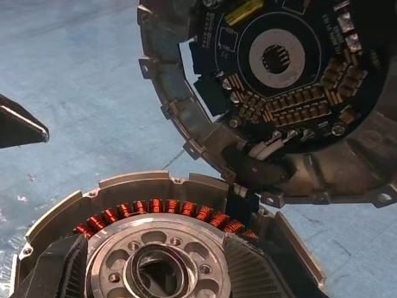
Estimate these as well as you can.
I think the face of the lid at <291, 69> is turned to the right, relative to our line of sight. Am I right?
no
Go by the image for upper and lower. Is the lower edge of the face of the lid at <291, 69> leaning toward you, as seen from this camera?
no
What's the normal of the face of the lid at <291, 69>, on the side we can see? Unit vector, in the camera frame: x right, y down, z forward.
(-0.61, 0.45, -0.65)
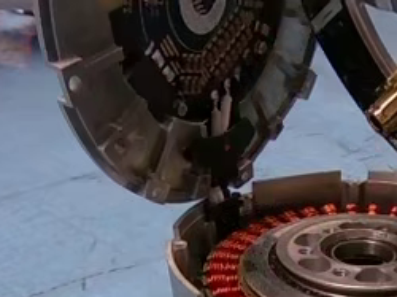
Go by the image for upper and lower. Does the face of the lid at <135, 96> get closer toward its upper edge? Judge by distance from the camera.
yes
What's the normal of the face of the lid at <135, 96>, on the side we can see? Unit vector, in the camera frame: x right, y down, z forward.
(0.82, 0.14, -0.55)
